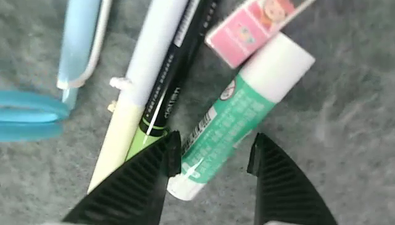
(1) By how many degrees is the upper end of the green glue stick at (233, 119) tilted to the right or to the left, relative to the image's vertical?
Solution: 39 deg to the right
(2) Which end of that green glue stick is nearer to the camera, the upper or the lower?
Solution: The upper end
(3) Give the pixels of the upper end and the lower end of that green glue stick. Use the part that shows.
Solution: (296, 43) and (171, 194)
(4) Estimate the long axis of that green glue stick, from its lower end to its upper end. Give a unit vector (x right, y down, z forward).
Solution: [0.57, -0.74, -0.35]
